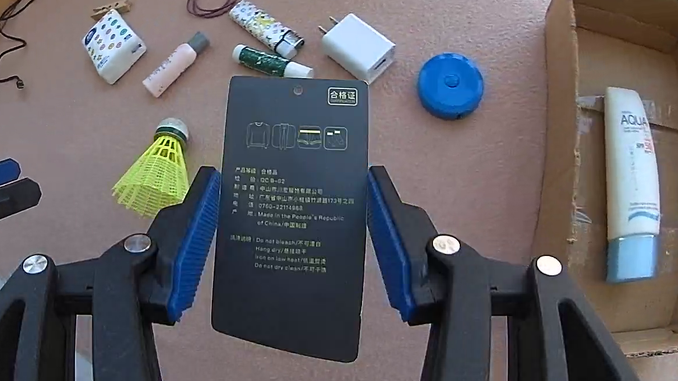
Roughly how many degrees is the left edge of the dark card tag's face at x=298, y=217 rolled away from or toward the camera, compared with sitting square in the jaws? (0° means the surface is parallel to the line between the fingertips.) 8 deg away
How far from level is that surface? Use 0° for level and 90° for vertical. 9 deg
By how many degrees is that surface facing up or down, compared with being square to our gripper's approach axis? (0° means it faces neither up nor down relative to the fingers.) 37 deg up
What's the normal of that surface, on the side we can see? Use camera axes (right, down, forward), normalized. [-0.01, -0.09, -1.00]
